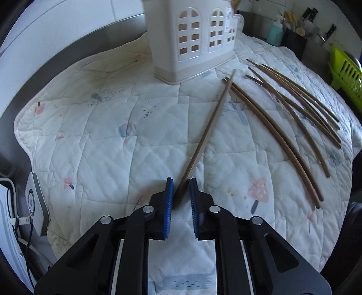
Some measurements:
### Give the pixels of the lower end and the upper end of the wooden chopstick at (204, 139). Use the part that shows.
(171, 207) and (234, 69)

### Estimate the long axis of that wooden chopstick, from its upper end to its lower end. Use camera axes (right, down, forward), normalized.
[-0.44, 0.79, -0.43]

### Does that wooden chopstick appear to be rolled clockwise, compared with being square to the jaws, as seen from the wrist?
yes

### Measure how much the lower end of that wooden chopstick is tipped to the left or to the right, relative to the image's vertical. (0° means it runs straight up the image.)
to the left by 25°

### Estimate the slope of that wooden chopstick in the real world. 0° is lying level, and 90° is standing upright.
0°

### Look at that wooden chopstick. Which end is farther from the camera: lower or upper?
the upper end

